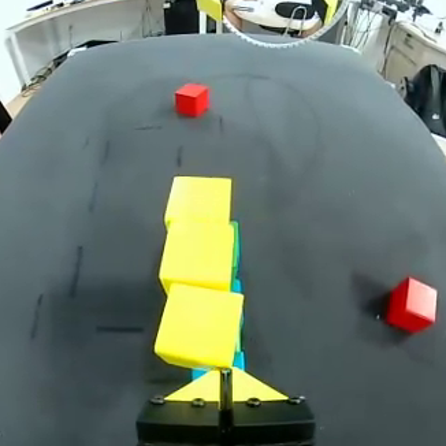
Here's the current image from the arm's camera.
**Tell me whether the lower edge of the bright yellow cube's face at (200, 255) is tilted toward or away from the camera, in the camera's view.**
Toward the camera.

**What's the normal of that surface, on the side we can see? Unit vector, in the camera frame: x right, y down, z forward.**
(0.05, -0.58, -0.81)

